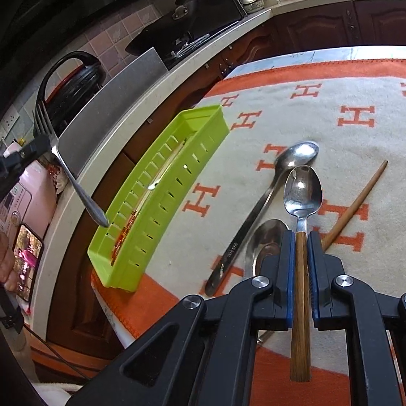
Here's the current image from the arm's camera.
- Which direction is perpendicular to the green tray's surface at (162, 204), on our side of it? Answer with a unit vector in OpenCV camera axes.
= [0.68, 0.23, -0.69]
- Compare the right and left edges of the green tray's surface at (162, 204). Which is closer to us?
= The left edge
